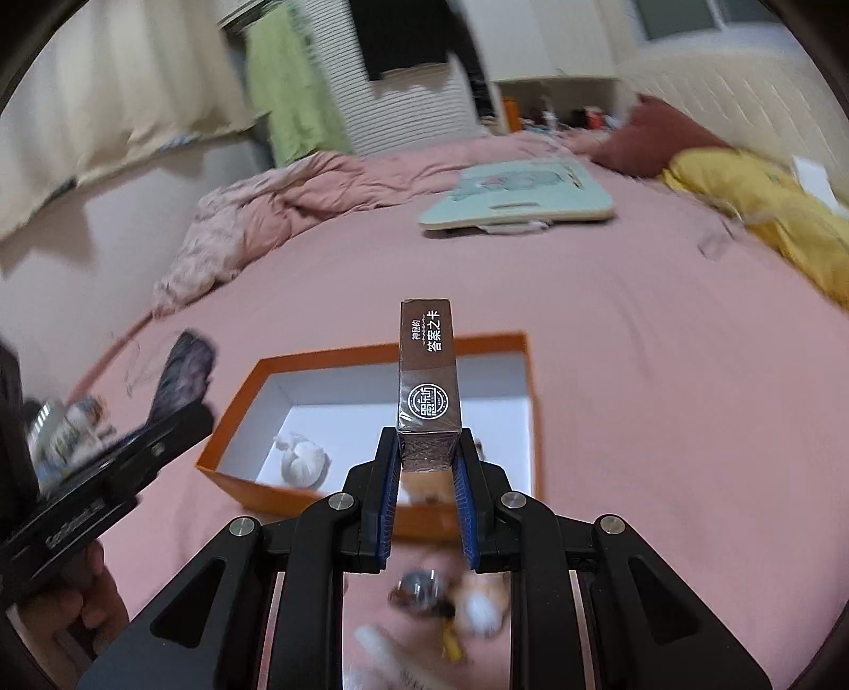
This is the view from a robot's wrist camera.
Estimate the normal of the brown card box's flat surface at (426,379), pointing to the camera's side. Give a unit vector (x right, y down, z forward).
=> [-0.03, -0.49, -0.87]
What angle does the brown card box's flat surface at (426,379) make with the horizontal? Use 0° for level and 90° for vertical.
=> 26 degrees
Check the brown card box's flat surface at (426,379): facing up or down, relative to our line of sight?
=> up
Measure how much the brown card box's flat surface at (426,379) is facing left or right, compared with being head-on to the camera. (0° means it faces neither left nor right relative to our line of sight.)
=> 2 degrees left
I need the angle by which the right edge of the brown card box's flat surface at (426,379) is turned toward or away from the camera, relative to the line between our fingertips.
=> 2 degrees toward
